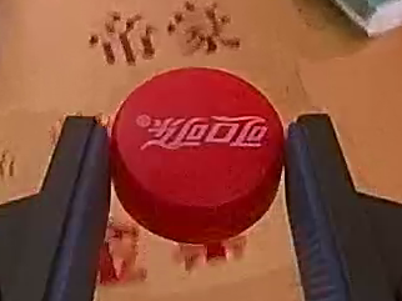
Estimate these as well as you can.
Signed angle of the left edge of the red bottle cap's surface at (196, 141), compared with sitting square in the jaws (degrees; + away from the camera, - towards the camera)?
0
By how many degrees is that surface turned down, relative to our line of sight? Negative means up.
-22
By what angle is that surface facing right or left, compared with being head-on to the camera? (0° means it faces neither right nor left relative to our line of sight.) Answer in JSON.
{"direction": "right", "degrees": 1}
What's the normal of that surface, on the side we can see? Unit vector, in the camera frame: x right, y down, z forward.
x=0.01, y=-0.37, z=-0.93
